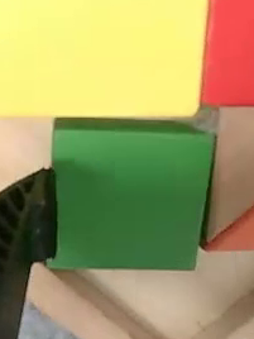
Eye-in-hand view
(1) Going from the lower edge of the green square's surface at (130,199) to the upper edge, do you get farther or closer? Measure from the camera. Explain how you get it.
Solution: Normal (right, down, forward): x=0.10, y=0.42, z=-0.90
Result: Closer.
